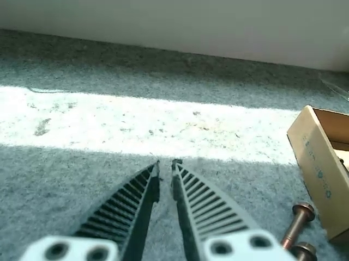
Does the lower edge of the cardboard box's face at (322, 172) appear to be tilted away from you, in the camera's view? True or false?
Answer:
False
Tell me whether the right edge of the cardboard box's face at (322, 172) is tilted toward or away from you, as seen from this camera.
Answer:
Toward me
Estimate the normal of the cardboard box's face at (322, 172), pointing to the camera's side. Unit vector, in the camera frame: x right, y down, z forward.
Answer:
(-0.98, -0.18, -0.08)
